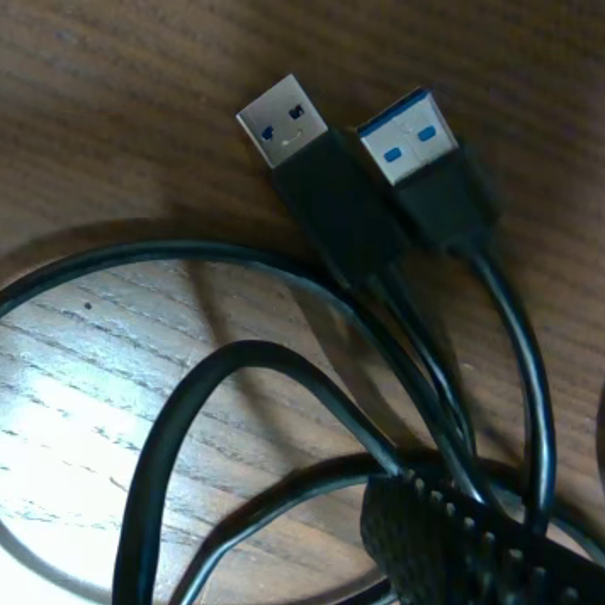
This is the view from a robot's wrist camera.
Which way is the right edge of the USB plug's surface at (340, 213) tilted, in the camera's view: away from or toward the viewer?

away

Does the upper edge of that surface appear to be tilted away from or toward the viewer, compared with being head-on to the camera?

toward

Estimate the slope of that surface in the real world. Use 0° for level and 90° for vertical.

3°

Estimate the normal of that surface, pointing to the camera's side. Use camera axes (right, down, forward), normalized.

x=0.23, y=0.29, z=-0.93

